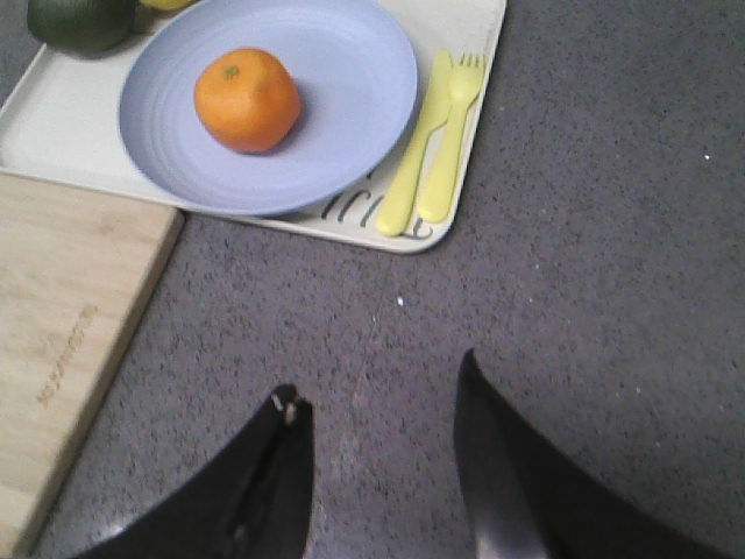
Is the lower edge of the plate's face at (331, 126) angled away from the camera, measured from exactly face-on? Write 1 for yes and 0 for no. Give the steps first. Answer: Normal (right, down, forward): x=-0.09, y=-0.40, z=-0.91
Result: 0
